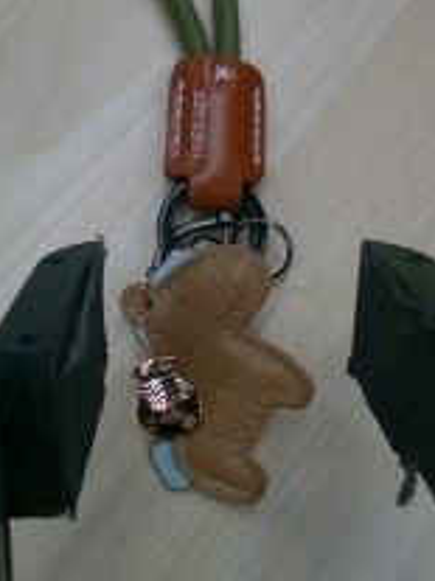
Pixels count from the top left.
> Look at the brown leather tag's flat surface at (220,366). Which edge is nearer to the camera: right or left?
Right.
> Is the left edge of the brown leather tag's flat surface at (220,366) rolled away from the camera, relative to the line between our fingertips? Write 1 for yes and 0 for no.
1
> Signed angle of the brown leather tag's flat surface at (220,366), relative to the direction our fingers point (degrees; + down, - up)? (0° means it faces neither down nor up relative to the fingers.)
-19
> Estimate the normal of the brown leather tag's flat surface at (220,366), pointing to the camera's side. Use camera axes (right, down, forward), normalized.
x=-0.20, y=0.04, z=-0.98
